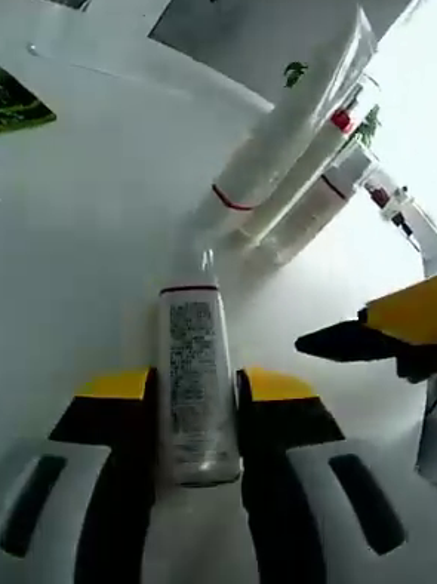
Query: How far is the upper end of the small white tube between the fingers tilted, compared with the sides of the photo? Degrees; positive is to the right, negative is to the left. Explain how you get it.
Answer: Ends: upper x=190, y=245; lower x=199, y=485
Result: -2
